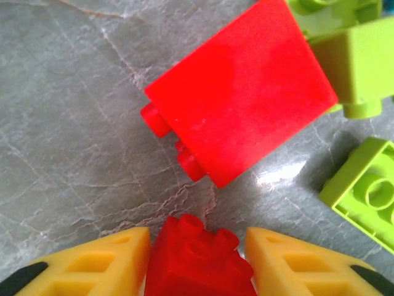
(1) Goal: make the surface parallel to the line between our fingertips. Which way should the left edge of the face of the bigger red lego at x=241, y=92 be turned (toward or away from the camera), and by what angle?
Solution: turn it away from the camera by 7 degrees
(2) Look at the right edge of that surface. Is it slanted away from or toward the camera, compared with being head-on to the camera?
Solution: away
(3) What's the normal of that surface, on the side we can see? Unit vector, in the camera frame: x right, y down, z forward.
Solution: (0.11, 0.23, -0.97)
